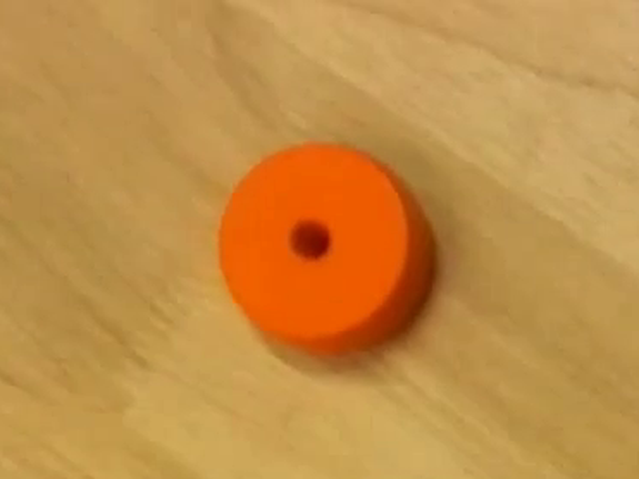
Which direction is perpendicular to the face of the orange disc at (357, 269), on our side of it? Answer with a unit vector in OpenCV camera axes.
[-0.42, -0.29, -0.86]
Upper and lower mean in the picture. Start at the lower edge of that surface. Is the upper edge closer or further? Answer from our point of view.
Further.
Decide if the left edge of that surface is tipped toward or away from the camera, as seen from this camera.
Away from the camera.
